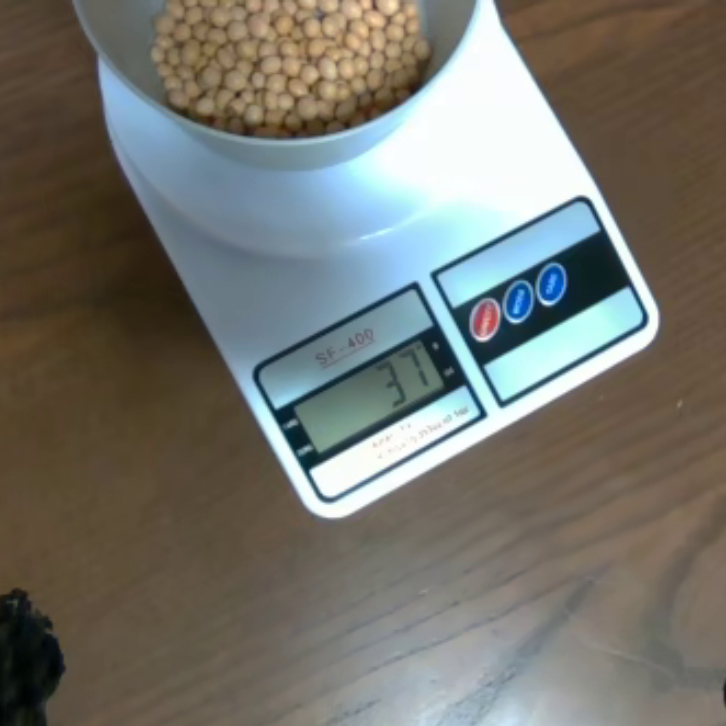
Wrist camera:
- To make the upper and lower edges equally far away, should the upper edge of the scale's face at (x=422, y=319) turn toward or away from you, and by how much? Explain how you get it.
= Normal (right, down, forward): (0.08, -0.07, -0.99)
Result: Turn it 8 deg toward me
